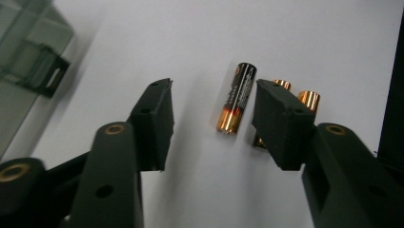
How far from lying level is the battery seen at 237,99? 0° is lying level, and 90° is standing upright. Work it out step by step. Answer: Ends: lower 226,133; upper 248,63
Axis, upper to lower (right, down, forward): (-0.32, 0.93, -0.17)
Up: (0.10, -0.20, -0.97)
Result: 3°
